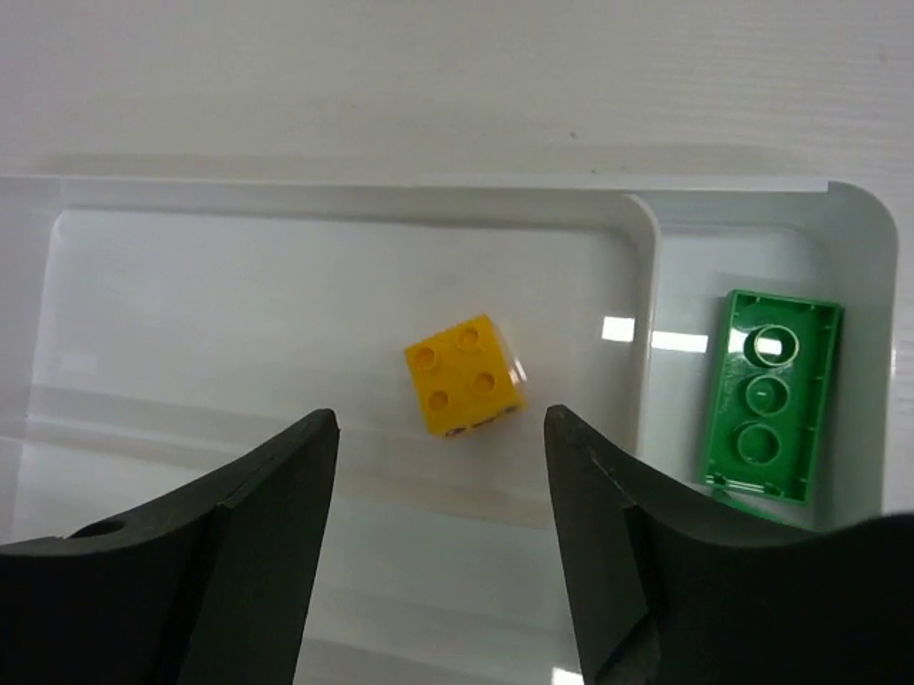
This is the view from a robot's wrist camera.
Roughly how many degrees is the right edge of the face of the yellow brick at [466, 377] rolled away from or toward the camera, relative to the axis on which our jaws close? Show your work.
Normal (right, down, forward): [-0.23, -0.02, -0.97]
Line between the fingertips: [1.00, -0.01, -0.01]
Result: 13 degrees toward the camera
